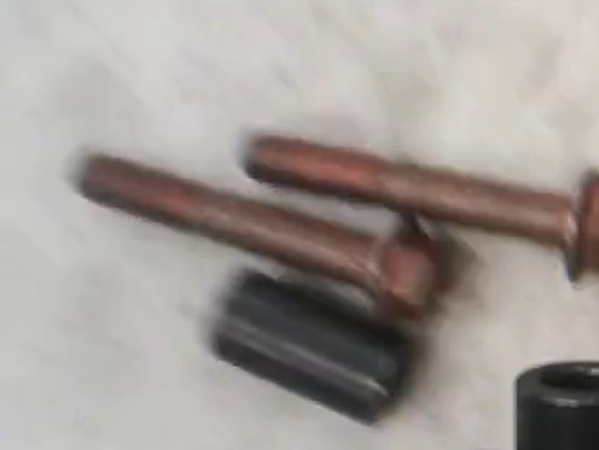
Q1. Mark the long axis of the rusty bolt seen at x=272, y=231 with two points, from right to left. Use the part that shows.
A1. x=439, y=285 and x=81, y=169

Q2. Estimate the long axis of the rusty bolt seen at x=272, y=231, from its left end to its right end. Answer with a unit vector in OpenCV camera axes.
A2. x=0.84, y=0.28, z=-0.47

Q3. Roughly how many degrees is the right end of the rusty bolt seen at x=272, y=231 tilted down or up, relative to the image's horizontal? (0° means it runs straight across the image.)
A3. 18° down.

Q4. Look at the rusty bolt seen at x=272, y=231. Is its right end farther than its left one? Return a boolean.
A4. False

